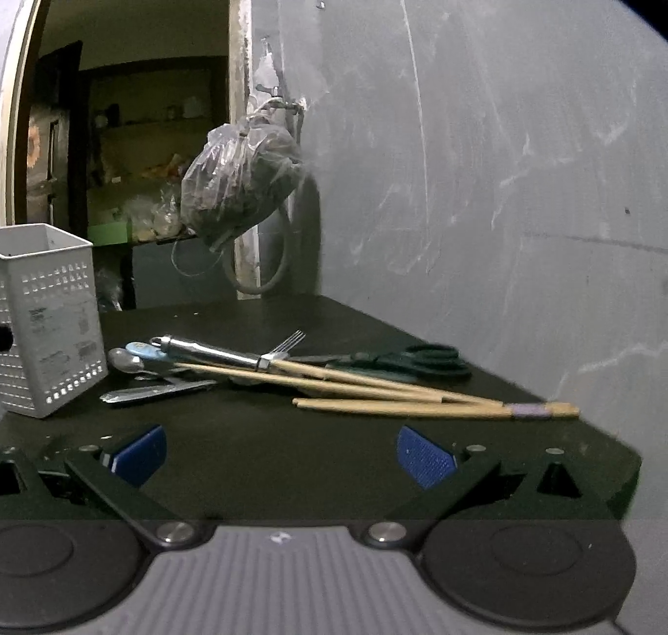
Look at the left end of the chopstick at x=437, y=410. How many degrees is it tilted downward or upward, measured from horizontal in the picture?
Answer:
Upward by 2°
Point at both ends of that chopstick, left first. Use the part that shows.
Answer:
x=292, y=402 and x=579, y=411
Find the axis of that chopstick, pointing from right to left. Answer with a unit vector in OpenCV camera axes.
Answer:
x=-0.99, y=-0.03, z=0.10
